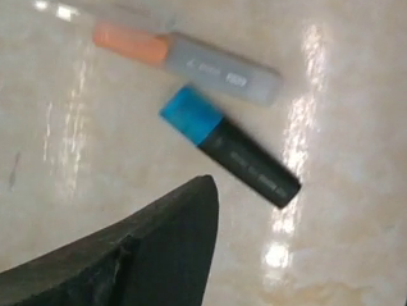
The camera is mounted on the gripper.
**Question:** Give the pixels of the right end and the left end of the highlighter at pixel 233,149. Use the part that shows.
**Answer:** 292,198 and 171,99

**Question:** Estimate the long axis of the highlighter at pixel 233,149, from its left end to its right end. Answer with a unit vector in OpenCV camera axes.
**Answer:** x=0.76, y=0.63, z=0.14

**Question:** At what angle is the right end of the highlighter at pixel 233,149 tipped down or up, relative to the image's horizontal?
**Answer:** 39 degrees down.

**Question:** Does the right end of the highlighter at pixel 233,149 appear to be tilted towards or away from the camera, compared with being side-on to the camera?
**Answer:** Away.

